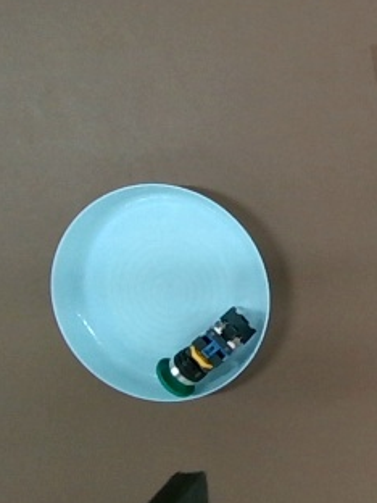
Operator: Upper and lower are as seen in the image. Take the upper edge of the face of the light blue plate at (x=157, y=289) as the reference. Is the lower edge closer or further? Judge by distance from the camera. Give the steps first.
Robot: Normal (right, down, forward): (-0.42, 0.16, -0.89)
Result: Further
